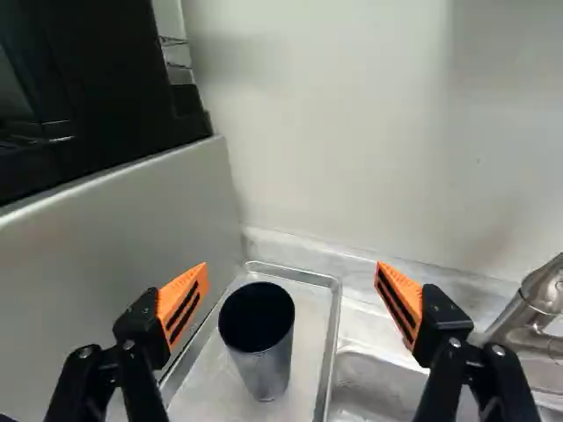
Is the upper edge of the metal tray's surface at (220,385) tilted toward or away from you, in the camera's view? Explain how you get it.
Normal (right, down, forward): (-0.03, -0.86, -0.51)
Result: away from me
